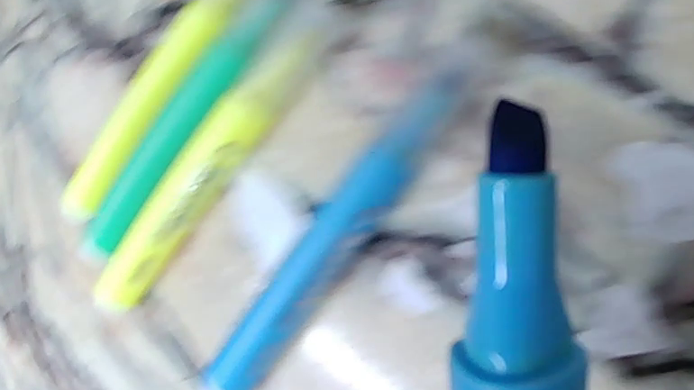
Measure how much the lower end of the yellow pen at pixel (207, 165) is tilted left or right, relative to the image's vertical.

38° left

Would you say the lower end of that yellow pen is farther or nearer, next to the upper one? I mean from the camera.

Farther

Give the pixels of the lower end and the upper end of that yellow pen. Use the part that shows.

(104, 310) and (326, 24)

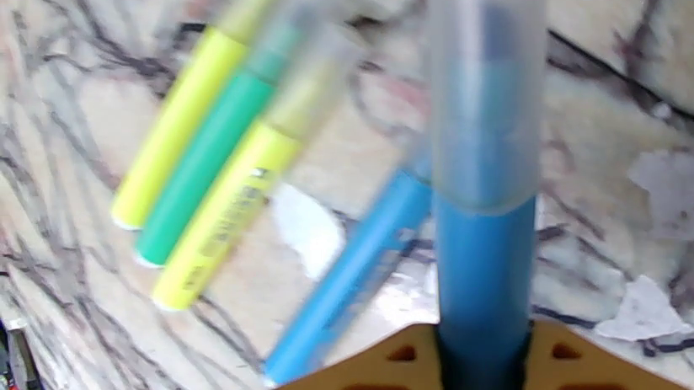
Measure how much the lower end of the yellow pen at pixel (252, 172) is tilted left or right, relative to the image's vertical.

35° left

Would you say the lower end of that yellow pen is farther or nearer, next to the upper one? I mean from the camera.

Farther

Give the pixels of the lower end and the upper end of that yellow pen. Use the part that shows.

(162, 308) and (353, 35)

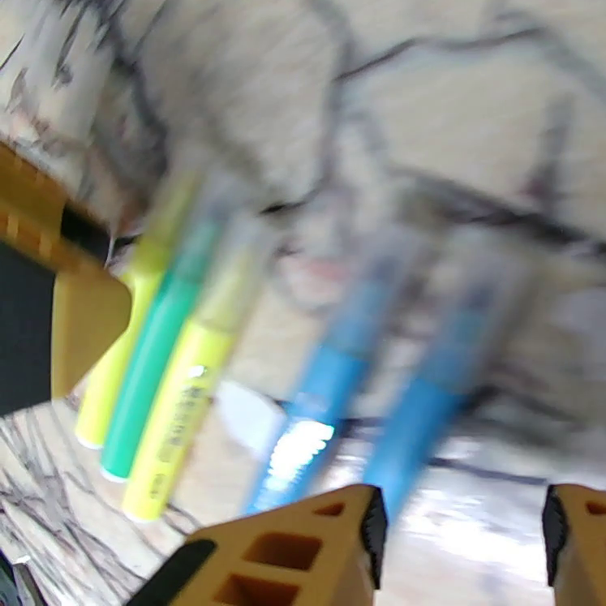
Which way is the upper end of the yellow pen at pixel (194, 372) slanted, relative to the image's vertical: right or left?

Right

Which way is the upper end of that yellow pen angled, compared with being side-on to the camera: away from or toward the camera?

Toward the camera

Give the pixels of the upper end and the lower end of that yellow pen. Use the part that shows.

(263, 221) and (140, 522)

